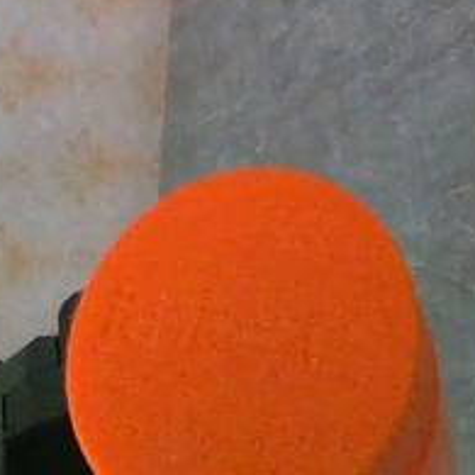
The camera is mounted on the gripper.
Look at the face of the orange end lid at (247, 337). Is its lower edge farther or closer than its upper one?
closer
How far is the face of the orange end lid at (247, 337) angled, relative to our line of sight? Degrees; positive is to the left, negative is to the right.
10
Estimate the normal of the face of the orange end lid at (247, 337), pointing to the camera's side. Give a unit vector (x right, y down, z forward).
x=-0.17, y=-0.37, z=-0.91
